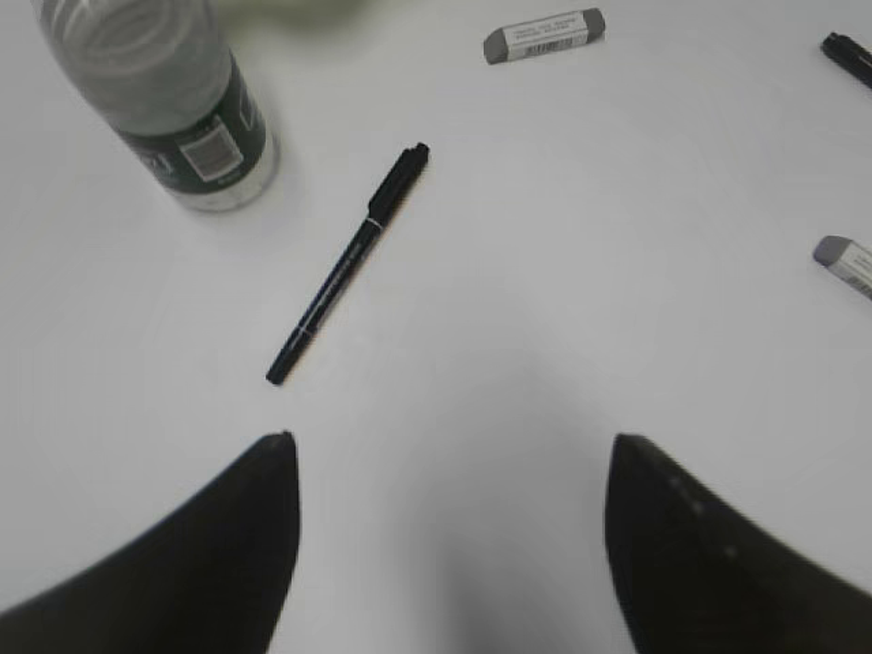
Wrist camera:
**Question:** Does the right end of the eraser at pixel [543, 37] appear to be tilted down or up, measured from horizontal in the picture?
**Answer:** Up

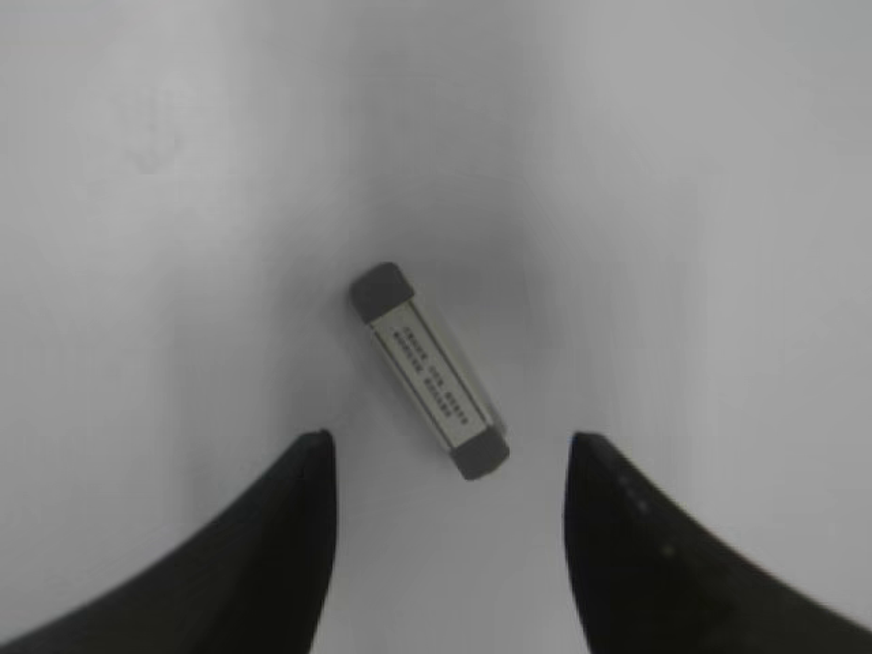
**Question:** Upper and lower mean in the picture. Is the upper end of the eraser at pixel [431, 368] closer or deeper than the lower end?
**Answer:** Closer

